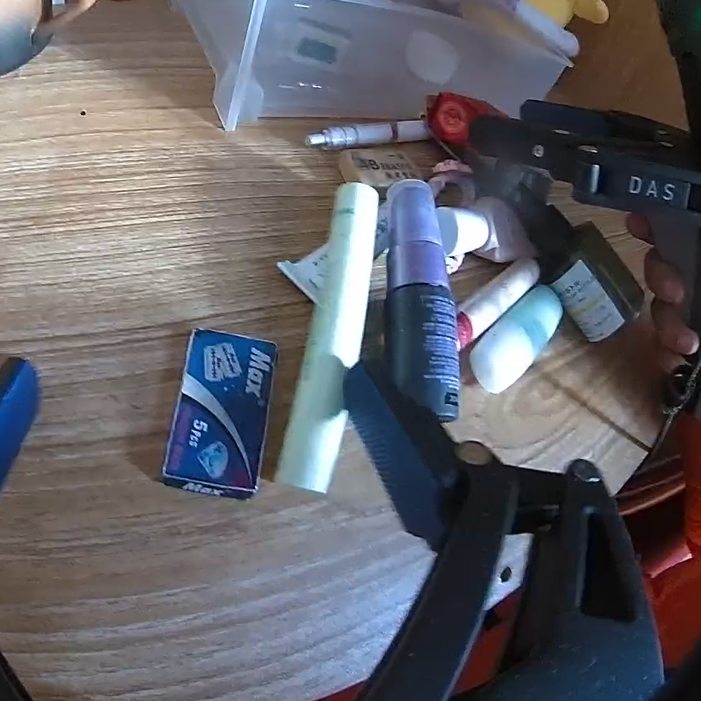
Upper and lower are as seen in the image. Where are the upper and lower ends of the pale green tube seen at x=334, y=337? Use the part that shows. x=357, y=182 and x=297, y=488
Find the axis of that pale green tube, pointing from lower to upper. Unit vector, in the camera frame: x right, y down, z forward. x=0.16, y=-0.92, z=0.35
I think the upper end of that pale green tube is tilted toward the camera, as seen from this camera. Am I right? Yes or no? No.
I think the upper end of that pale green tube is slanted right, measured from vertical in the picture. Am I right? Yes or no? Yes.
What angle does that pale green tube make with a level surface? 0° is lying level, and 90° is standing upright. 8 degrees.
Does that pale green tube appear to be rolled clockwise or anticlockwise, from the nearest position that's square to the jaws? Clockwise.
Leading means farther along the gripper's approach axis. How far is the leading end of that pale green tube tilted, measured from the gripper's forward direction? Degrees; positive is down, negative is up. -45
